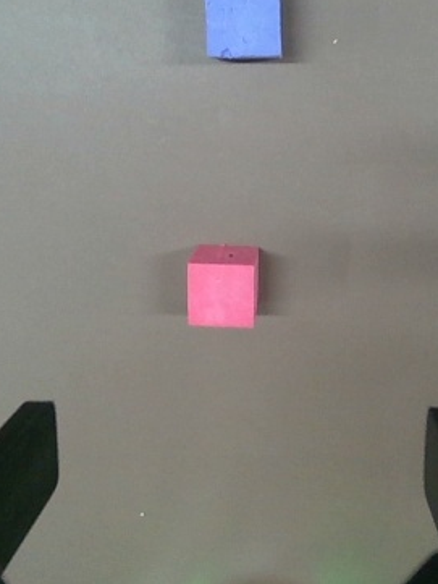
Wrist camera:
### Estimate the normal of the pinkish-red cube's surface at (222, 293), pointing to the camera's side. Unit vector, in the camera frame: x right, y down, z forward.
[-0.09, 0.35, -0.93]

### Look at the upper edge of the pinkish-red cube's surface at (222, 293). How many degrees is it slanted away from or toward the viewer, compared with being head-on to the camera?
Toward by 20 degrees.

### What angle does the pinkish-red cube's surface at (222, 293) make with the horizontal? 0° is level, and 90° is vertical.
2 degrees.

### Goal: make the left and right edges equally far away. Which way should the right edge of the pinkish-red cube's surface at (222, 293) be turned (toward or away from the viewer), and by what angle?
Turn it away from the viewer by 5 degrees.

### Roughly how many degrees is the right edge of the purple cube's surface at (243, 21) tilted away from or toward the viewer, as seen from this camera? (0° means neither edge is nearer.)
Toward by 3 degrees.

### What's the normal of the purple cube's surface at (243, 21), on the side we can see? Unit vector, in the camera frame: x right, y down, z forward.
[-0.09, 0.32, -0.94]

